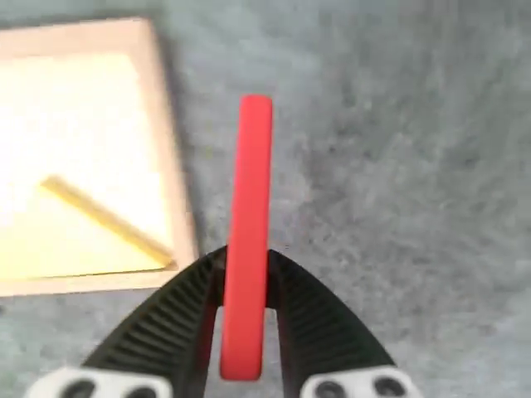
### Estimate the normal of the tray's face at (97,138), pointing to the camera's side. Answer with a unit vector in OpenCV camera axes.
(-0.02, 0.38, -0.93)

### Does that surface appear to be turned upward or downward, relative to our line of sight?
down

